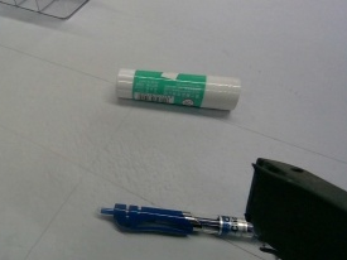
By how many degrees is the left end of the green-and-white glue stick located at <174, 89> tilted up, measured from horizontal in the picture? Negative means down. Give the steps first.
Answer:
Ends: left <116, 82>; right <239, 96>
Result: 6
